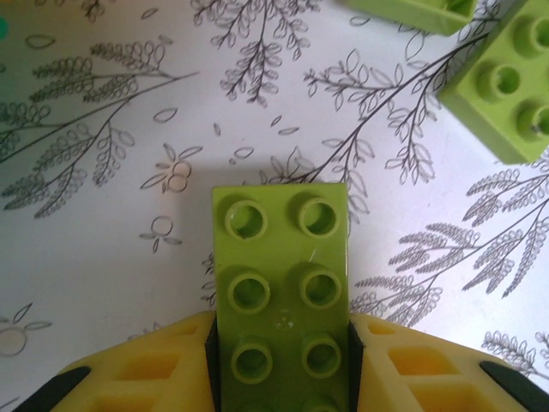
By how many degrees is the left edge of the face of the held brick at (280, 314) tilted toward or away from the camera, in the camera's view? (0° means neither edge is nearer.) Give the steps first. Normal (right, down, forward): (0.04, 0.04, -1.00)
Result: 3° toward.
